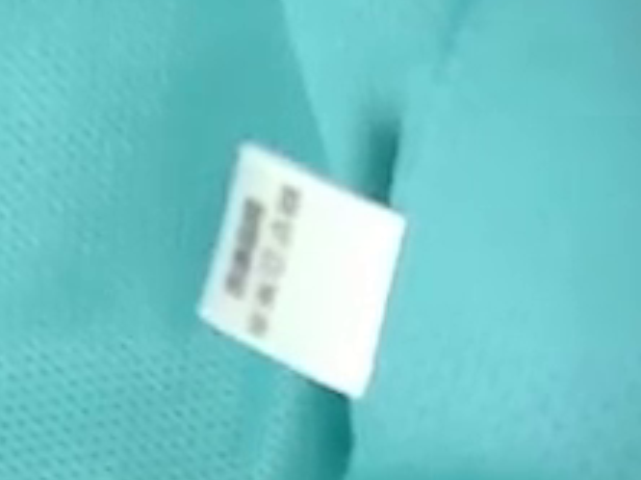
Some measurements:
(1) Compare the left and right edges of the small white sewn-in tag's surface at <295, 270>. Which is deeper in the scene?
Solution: The left edge
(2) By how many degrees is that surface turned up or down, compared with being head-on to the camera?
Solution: Up by 11°
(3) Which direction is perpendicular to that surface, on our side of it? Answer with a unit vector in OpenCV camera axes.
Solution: (-0.73, -0.15, -0.67)
